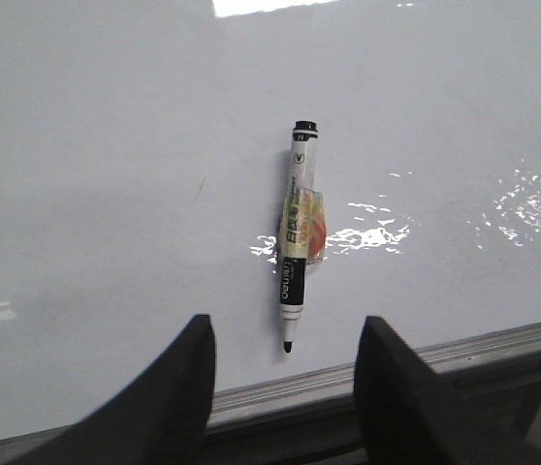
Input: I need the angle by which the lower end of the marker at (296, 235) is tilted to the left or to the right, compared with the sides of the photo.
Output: 5 degrees left.
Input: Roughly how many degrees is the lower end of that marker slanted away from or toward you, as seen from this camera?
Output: 4 degrees away.
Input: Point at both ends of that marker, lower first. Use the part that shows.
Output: (286, 352) and (305, 121)
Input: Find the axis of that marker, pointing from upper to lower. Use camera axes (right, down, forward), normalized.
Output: x=-0.08, y=0.99, z=0.06
